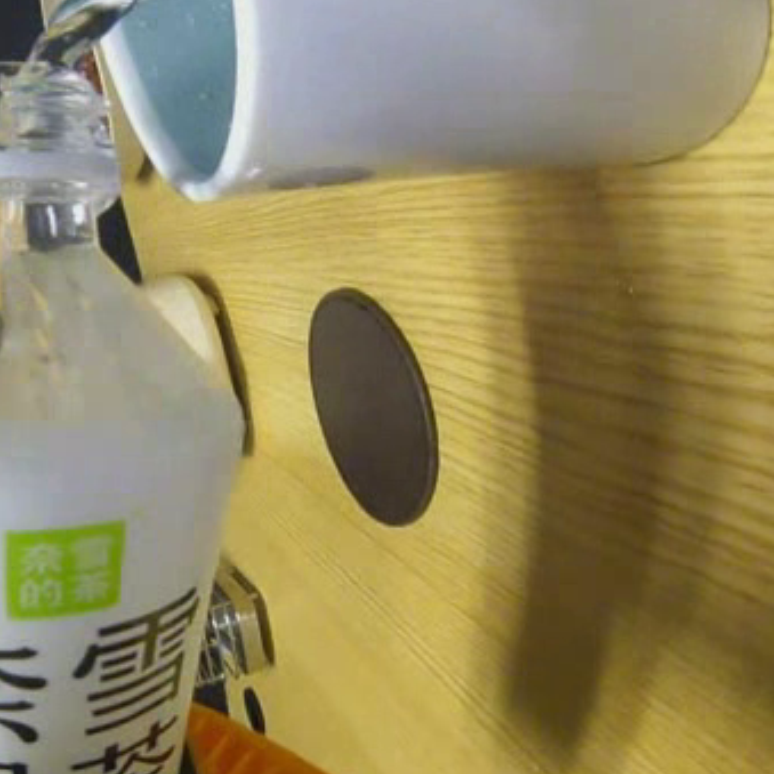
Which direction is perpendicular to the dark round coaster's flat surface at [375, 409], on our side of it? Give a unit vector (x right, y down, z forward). x=-0.86, y=0.23, z=-0.46
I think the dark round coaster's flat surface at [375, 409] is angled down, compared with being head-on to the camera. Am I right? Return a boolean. true
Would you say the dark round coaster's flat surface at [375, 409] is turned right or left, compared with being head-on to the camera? left
